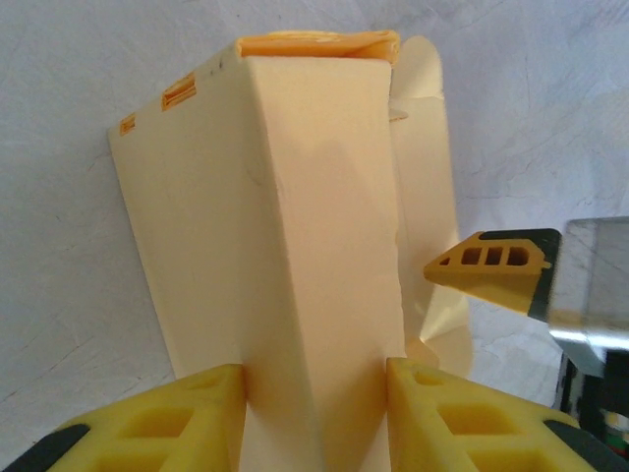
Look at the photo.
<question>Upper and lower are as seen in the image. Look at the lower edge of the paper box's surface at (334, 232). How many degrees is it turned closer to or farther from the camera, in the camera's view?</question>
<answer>Farther by 6 degrees.</answer>
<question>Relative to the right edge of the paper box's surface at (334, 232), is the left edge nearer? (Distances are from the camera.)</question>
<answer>Yep.</answer>
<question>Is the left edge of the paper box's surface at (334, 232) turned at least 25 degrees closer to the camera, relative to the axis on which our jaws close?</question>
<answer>Yep.</answer>
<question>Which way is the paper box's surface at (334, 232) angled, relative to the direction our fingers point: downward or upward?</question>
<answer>Up.</answer>
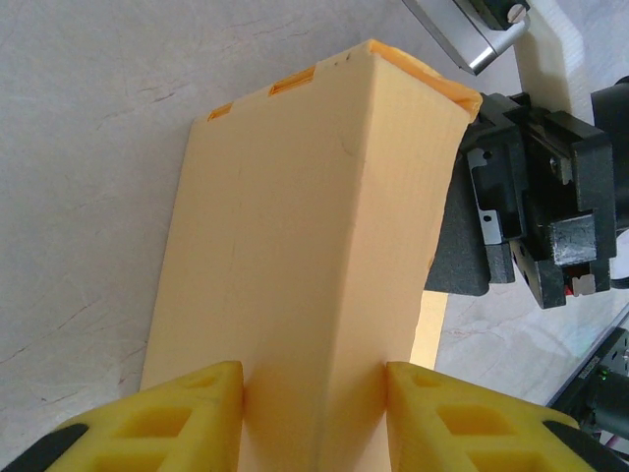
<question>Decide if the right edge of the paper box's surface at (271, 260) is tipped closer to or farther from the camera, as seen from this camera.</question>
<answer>Closer.</answer>
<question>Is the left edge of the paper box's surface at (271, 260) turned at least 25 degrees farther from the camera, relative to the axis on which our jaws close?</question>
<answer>Yep.</answer>
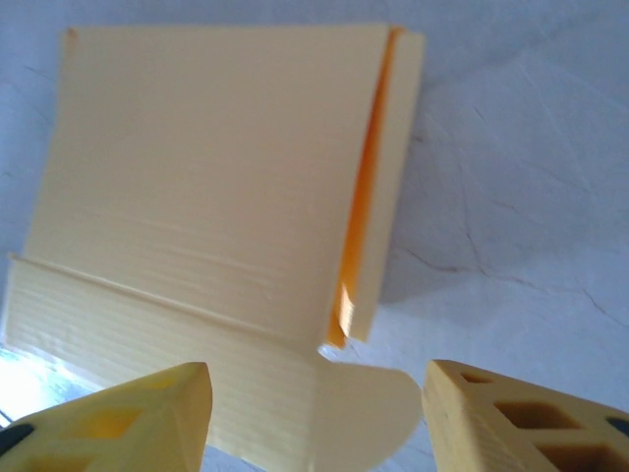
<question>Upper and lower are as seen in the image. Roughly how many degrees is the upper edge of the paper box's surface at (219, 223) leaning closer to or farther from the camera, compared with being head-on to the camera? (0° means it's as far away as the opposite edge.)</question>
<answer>Farther by 12 degrees.</answer>
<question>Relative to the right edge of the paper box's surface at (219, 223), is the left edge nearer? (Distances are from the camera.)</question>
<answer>Nope.</answer>
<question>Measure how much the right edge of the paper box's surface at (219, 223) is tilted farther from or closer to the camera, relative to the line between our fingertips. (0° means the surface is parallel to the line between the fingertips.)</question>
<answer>Closer by 19 degrees.</answer>
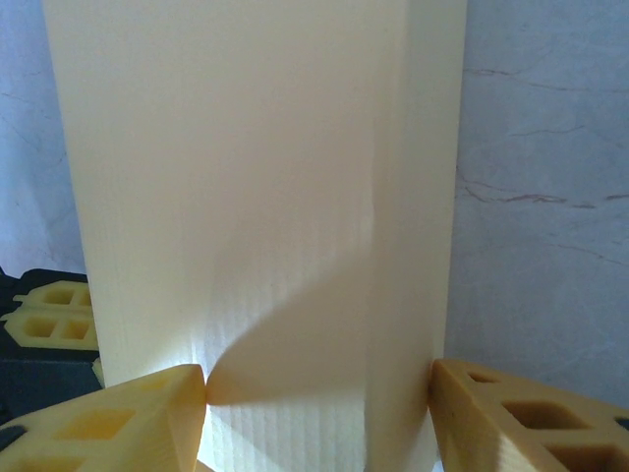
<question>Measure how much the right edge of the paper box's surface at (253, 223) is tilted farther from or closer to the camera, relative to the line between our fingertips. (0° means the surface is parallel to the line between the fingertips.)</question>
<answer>Closer by 32 degrees.</answer>
